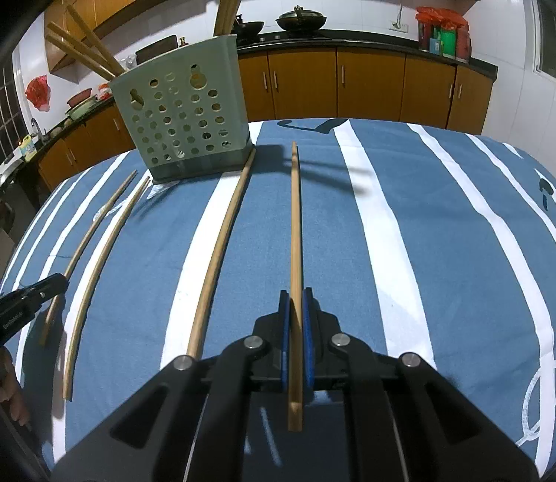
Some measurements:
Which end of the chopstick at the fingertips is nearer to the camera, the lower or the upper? lower
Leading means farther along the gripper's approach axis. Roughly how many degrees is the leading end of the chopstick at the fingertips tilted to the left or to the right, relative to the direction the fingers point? 0°
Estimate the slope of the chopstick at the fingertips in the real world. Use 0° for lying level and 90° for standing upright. 0°
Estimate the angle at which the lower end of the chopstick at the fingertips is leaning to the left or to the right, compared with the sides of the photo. 0°
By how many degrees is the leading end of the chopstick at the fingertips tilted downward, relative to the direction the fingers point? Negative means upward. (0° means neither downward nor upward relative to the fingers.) -35
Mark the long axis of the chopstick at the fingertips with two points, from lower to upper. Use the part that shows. column 296, row 431 and column 295, row 141
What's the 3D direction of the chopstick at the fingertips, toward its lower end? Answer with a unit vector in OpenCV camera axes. (-0.05, 0.77, -0.64)
